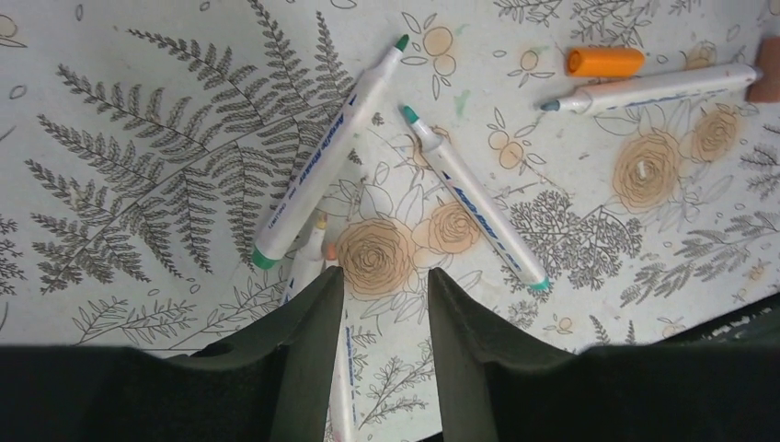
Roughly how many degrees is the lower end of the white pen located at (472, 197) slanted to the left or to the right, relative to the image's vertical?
38° to the right

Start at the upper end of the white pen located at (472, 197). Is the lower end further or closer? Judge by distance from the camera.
Further

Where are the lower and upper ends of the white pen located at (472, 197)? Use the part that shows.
(544, 289) and (403, 107)

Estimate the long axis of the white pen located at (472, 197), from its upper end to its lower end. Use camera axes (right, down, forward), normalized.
(0.63, 0.71, 0.31)

